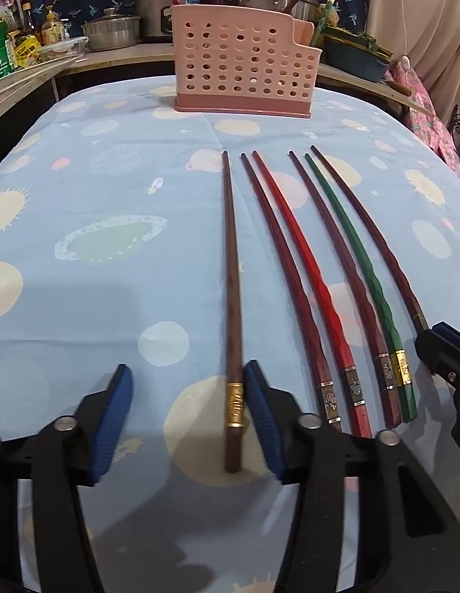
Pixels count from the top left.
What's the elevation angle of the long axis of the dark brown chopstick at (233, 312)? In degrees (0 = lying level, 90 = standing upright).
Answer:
0°
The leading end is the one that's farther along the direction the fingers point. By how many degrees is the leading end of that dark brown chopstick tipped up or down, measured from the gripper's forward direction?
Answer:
up by 42°
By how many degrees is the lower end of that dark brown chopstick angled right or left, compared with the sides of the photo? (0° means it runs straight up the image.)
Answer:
right by 1°
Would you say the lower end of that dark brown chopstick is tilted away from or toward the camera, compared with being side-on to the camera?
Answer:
toward
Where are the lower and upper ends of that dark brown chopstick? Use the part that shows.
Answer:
(232, 472) and (224, 151)
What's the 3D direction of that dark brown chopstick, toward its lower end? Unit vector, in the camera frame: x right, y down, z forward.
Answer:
x=0.02, y=0.84, z=-0.54
